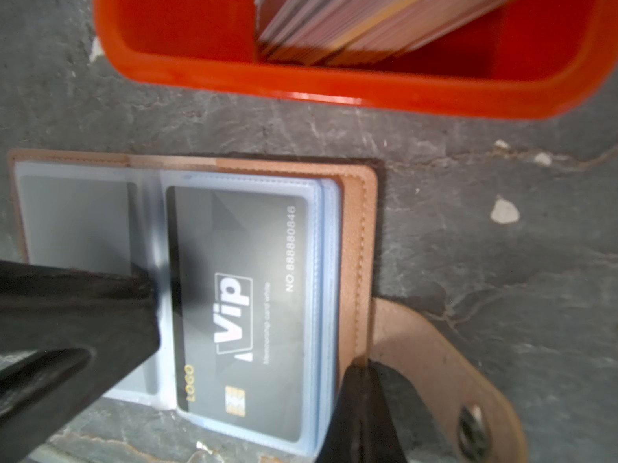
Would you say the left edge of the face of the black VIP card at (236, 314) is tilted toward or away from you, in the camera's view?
Away

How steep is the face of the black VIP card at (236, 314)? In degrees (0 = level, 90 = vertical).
1°

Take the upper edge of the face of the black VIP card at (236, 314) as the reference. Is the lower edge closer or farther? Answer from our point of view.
Farther

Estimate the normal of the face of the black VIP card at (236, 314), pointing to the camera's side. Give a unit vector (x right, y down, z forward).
(-0.40, 0.16, -0.90)

